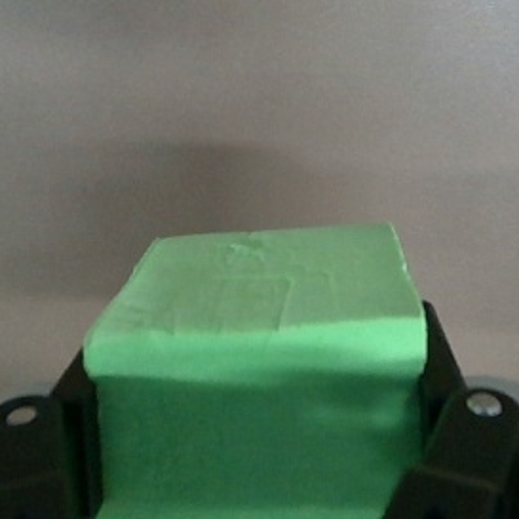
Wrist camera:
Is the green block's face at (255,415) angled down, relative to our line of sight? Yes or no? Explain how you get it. Normal (right, down, forward): (-0.09, 0.31, -0.95)
Result: yes
